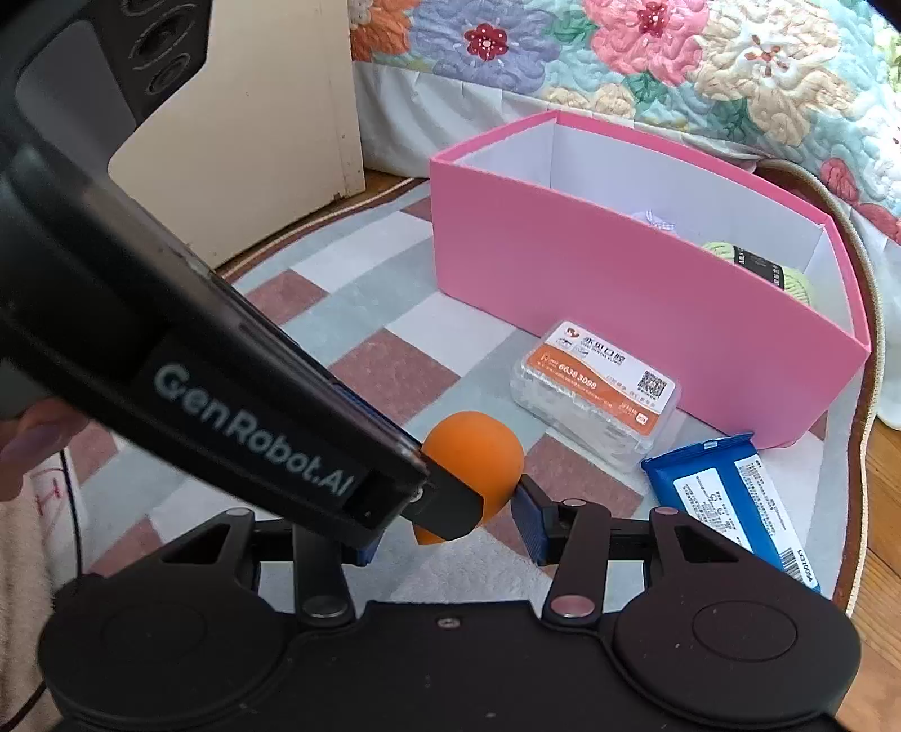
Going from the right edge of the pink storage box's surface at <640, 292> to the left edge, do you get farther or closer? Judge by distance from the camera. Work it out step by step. Normal (right, down, forward): x=-0.59, y=0.62, z=-0.52
Result: farther
